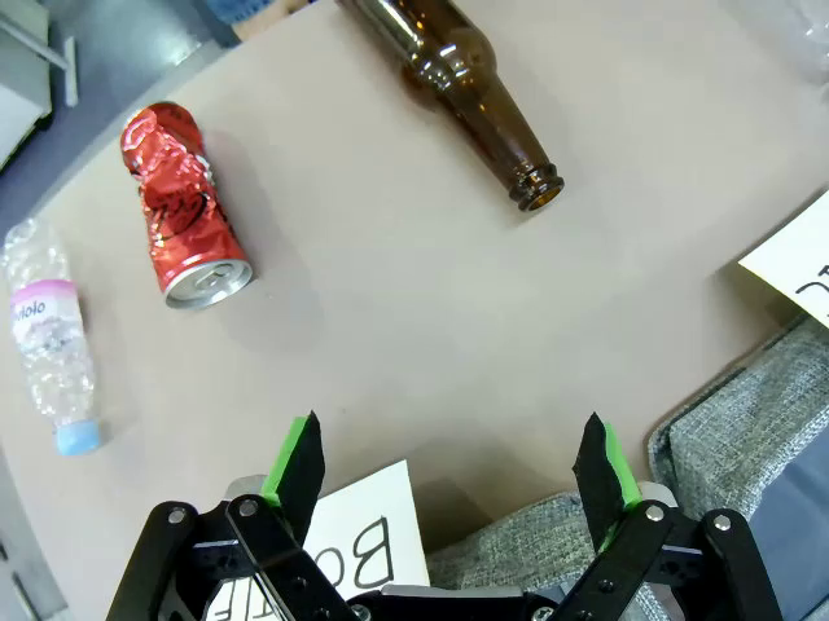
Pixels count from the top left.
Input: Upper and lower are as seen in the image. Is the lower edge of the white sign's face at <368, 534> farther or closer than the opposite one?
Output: Closer
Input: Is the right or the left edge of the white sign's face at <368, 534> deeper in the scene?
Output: Left
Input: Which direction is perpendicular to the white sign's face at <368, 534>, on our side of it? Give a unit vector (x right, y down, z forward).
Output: [-0.48, -0.74, -0.46]
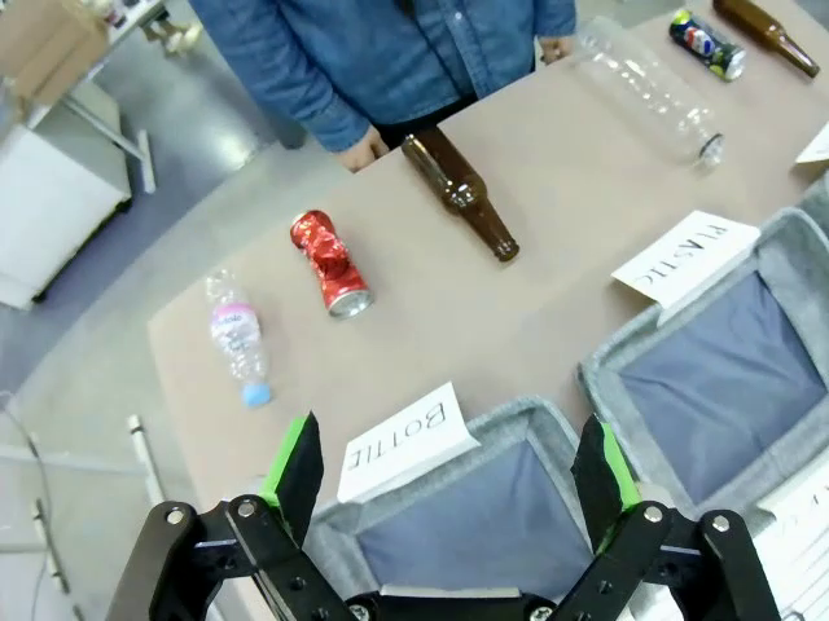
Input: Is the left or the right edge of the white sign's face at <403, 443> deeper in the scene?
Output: Left
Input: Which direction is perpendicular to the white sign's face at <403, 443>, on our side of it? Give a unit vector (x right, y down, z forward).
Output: [-0.54, -0.80, -0.28]
